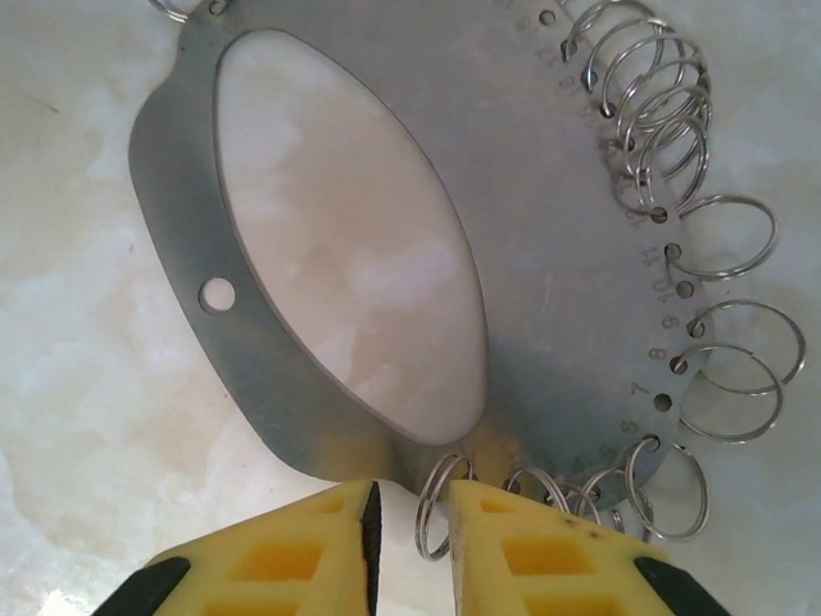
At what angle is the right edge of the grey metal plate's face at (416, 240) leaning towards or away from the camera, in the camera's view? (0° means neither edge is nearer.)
away from the camera by 1 deg
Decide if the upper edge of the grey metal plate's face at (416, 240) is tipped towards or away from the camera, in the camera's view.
away from the camera
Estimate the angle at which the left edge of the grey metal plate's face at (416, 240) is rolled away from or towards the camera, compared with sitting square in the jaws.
0 deg
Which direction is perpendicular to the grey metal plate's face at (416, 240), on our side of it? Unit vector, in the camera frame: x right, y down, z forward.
(0.00, -0.11, -0.99)
